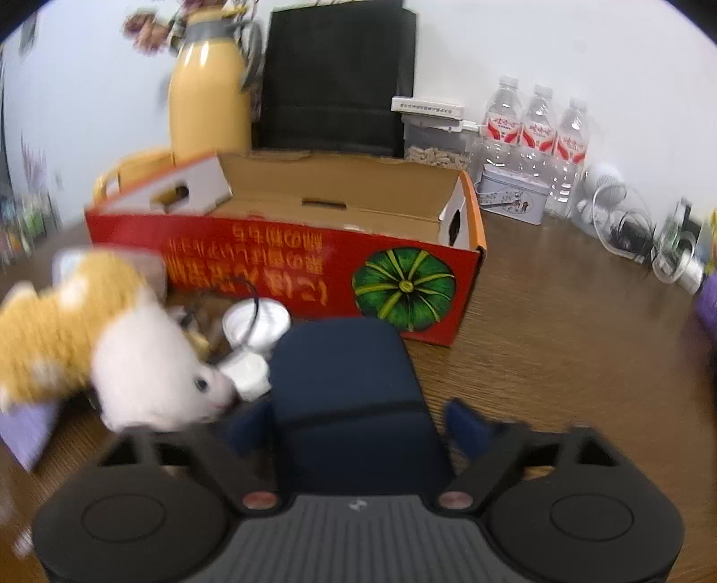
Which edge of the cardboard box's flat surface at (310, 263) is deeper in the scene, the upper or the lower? the lower edge
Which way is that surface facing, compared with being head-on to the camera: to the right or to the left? to the left
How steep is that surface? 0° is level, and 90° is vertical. 88°
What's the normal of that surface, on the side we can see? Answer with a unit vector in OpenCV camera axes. x=-0.24, y=0.55, z=-0.80
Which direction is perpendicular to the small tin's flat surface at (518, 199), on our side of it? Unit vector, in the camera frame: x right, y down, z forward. x=-0.23, y=0.48, z=-0.85
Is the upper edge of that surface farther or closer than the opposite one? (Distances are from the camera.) closer
